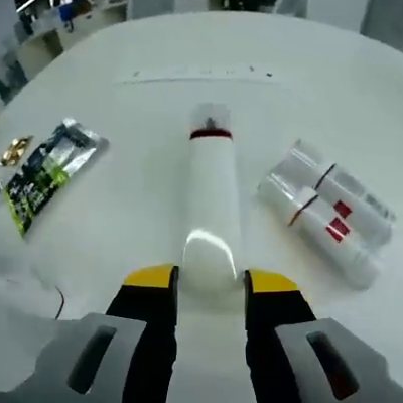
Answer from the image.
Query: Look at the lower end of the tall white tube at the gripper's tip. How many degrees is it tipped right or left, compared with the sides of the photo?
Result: right by 1 degree
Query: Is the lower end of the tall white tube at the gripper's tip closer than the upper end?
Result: yes
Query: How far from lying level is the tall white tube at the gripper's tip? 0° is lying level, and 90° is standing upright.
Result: 0 degrees
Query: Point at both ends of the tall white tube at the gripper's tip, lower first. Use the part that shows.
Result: column 215, row 292 and column 212, row 105
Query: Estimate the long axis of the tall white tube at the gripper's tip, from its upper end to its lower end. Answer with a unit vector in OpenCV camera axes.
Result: x=-0.02, y=0.88, z=-0.48
